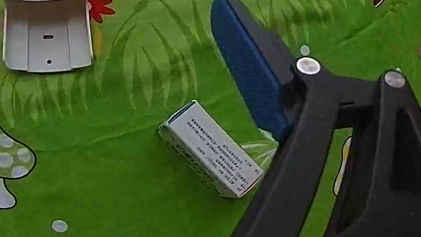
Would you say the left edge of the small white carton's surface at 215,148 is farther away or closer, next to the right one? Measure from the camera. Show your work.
Normal (right, down, forward): (0.31, -0.14, -0.94)
Result: Closer
